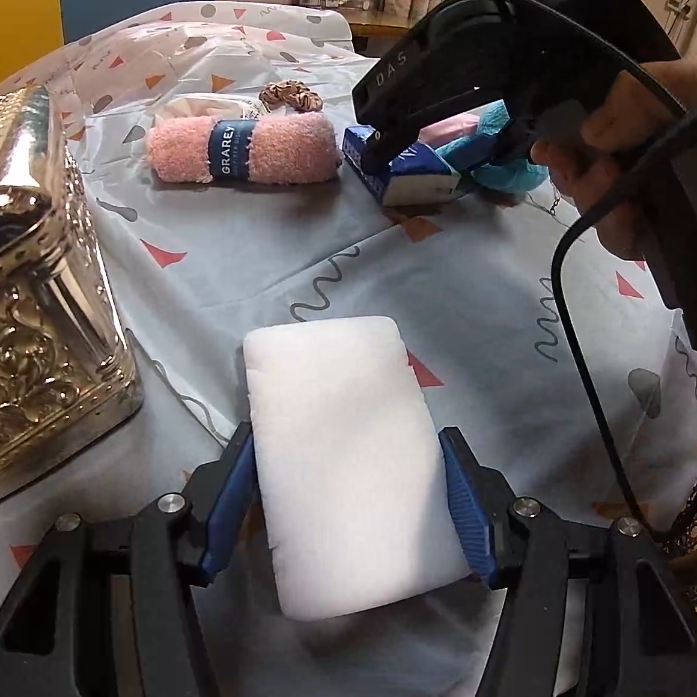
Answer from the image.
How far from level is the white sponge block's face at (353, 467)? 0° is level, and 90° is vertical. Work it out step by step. Normal (right, down, forward): x=0.10, y=-0.53, z=-0.84
Up: x=0.12, y=-0.55, z=-0.83
Result: 2 degrees
